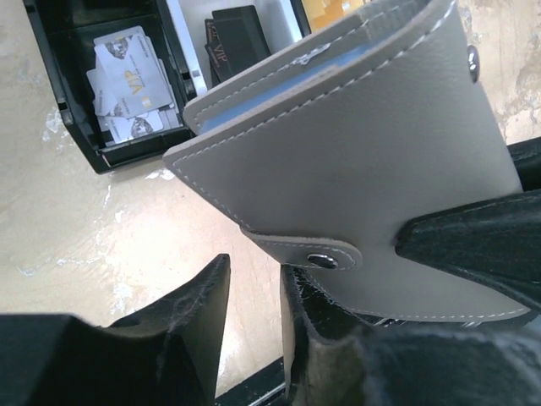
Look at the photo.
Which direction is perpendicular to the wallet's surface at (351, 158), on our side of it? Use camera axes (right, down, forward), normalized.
[-0.17, 0.77, -0.61]
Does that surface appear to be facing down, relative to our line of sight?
yes
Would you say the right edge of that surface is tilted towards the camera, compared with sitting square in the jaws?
yes
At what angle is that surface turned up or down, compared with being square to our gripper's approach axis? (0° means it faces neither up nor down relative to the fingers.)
4° down
